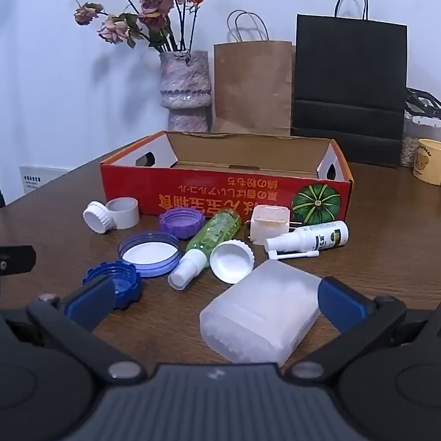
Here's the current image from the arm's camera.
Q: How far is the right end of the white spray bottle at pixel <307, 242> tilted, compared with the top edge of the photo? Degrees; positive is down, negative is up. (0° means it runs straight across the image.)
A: -14
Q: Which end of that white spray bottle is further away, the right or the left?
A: Right
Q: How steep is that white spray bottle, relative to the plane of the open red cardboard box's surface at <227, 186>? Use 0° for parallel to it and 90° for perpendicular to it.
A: 23 deg
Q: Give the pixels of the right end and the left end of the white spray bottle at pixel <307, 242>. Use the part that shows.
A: <348, 231> and <265, 252>
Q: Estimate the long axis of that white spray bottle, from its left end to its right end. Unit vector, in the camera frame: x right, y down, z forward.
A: x=0.97, y=-0.21, z=0.09
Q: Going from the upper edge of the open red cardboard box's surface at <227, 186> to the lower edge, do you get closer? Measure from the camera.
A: Nope
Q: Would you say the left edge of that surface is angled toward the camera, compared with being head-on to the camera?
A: Nope
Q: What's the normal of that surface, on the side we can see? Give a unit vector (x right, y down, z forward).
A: x=-0.23, y=0.49, z=-0.84
